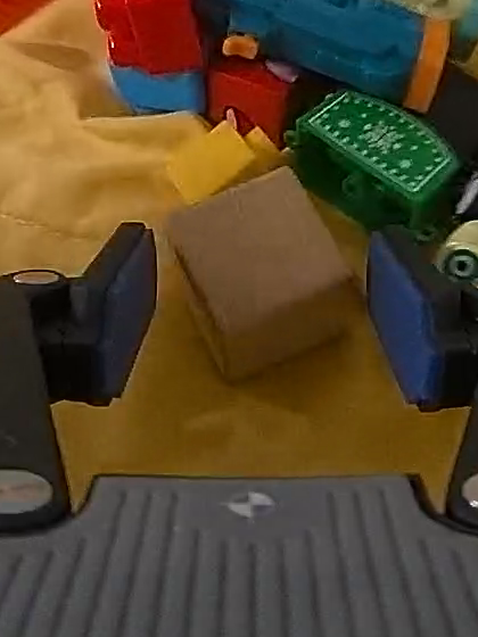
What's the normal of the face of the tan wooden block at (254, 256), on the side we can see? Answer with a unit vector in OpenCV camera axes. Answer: [-0.07, -0.37, -0.93]
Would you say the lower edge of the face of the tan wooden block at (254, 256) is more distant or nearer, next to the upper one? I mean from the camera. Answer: nearer
